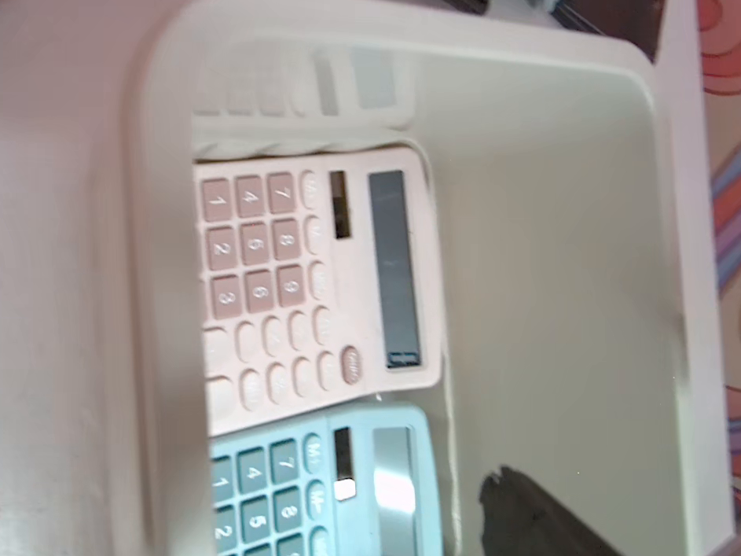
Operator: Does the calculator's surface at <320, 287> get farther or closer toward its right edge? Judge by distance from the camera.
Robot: farther
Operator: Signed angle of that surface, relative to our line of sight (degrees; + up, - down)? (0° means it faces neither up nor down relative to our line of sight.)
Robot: -6
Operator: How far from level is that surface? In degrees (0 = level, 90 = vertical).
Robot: 5°
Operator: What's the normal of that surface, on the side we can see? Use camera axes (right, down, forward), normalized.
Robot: [0.61, 0.07, -0.79]
